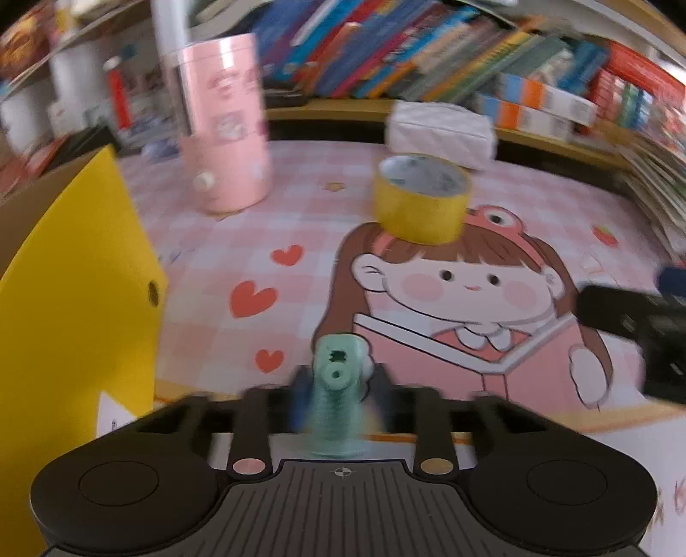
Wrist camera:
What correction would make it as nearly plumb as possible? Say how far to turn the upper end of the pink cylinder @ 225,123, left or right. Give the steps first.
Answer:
Ends: upper 218,37; lower 237,210
Axis, lower to upper (right, down, forward): [0.04, -0.74, -0.67]
Up: [-0.02, -0.71, -0.71]
Result: Turn it left by 4°.
